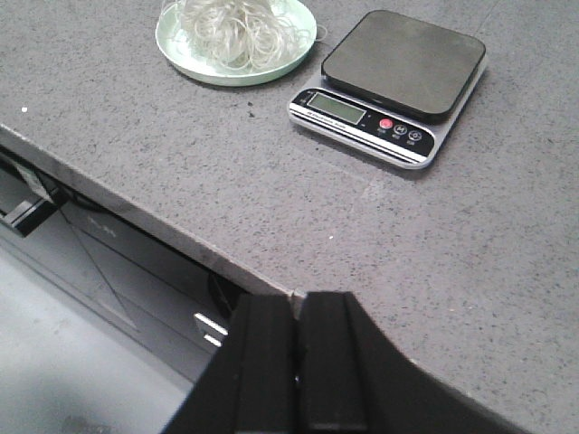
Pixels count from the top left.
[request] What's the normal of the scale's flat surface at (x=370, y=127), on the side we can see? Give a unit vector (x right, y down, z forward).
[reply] [-0.04, -0.50, -0.87]
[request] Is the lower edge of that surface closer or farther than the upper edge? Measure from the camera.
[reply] closer
